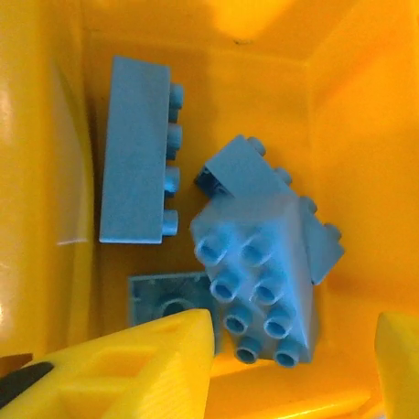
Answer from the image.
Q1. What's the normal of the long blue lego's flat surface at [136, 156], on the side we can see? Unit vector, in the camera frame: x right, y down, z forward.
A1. x=0.23, y=-0.11, z=-0.97

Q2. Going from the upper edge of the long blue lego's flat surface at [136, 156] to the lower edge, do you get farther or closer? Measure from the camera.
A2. Closer

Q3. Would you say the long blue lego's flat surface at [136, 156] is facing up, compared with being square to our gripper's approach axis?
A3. Yes

